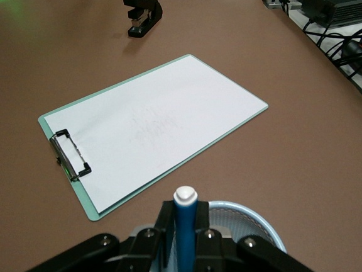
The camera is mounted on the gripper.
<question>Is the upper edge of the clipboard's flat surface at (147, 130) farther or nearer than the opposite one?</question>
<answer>Farther</answer>
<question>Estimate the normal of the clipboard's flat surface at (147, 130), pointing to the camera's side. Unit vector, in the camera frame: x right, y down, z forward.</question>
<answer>x=-0.06, y=-0.67, z=-0.74</answer>
